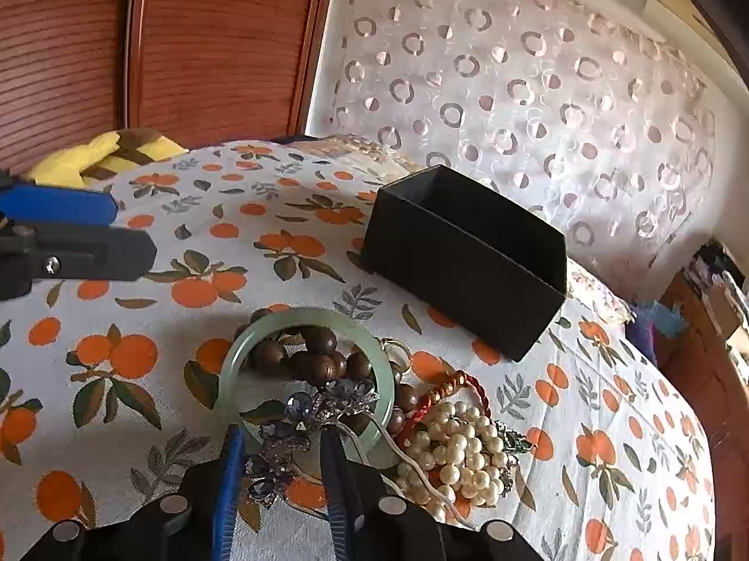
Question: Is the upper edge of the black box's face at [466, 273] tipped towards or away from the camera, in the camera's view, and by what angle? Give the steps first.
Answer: Normal (right, down, forward): [-0.47, 0.41, -0.78]
Result: 23 degrees towards the camera

